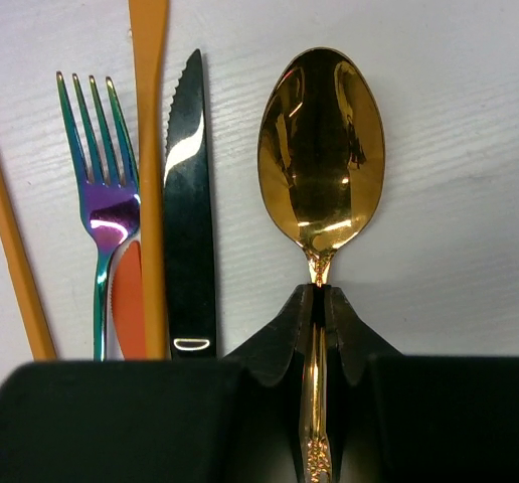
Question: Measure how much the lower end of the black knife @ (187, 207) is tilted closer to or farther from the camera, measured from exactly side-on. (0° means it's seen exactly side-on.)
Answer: farther by 6 degrees

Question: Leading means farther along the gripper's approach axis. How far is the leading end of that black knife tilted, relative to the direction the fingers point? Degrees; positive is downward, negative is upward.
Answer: -50

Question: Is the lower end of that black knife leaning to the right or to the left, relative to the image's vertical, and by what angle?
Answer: right by 1 degree

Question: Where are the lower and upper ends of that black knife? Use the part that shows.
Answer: (190, 359) and (185, 48)

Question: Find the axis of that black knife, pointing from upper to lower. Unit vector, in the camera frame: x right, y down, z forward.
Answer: (-0.01, 0.99, 0.16)

